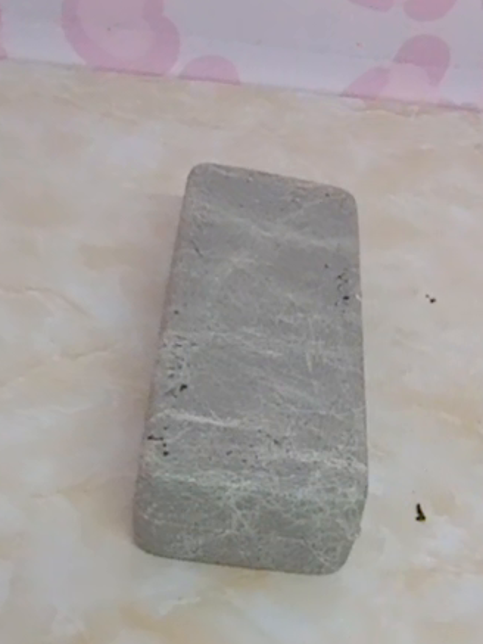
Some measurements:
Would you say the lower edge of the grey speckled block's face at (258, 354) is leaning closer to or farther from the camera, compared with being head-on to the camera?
closer

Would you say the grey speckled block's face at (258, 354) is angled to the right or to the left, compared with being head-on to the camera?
right

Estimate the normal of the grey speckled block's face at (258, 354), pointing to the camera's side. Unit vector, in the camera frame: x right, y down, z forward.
x=0.13, y=-0.79, z=-0.60

